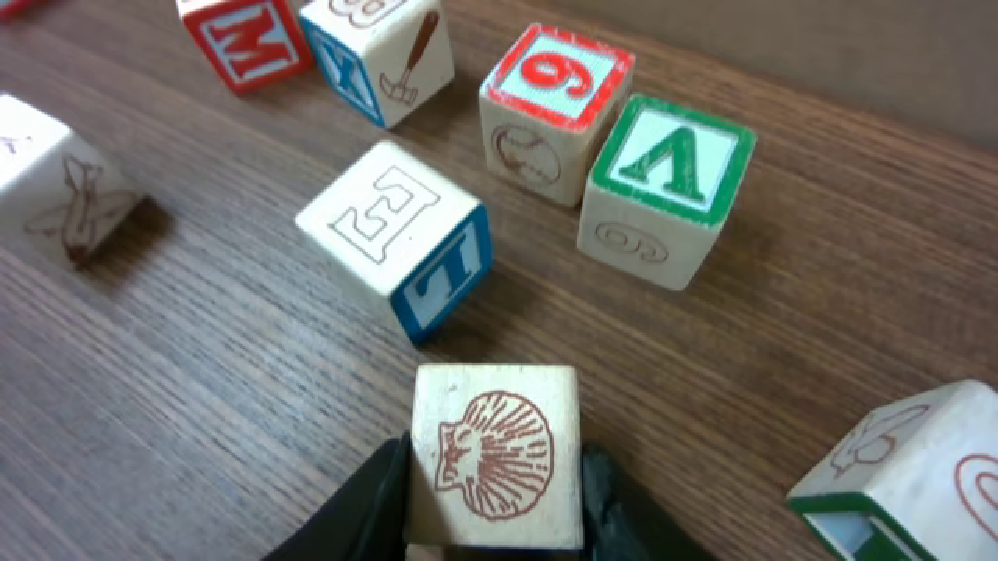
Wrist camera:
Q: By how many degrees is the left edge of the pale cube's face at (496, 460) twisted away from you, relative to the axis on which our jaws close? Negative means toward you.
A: 3
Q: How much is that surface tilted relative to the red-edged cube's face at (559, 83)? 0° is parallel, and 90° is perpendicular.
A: 1°
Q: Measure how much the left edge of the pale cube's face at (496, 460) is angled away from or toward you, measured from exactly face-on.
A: away by 3°
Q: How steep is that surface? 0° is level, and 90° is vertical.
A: 3°
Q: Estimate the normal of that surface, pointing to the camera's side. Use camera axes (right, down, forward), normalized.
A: [-0.05, -0.40, -0.92]
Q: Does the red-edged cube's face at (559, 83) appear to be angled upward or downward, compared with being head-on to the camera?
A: up
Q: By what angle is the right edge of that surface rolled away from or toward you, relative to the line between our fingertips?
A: toward by 3°
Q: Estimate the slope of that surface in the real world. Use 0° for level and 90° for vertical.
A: 2°
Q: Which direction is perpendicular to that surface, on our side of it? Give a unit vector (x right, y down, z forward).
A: [-0.05, -0.42, -0.91]
